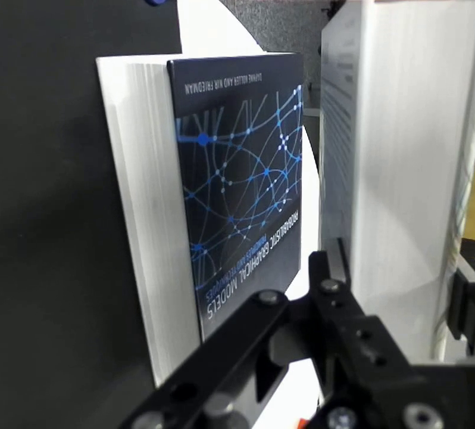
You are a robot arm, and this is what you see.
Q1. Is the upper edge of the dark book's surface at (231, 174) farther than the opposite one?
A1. No

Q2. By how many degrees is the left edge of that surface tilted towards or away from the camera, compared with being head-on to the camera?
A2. 62 degrees towards the camera

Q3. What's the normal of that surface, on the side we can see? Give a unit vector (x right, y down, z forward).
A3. x=0.88, y=0.15, z=-0.45

